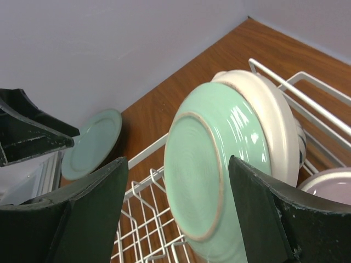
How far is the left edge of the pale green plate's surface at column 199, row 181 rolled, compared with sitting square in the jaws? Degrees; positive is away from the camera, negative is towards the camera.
64

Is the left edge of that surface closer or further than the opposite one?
further

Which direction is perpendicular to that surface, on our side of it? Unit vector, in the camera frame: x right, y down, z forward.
x=-0.90, y=-0.03, z=-0.42

